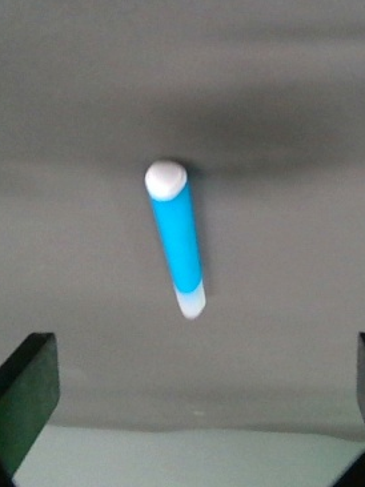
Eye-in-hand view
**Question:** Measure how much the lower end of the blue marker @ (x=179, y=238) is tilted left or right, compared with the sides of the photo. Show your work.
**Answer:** Ends: lower (x=196, y=318); upper (x=162, y=160)
Result: right by 12°

